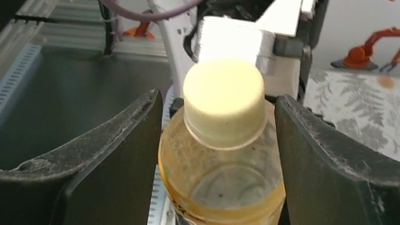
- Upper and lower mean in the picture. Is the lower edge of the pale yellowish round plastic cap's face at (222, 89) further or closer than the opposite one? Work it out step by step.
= Normal (right, down, forward): (-0.07, -0.56, -0.82)
Result: closer
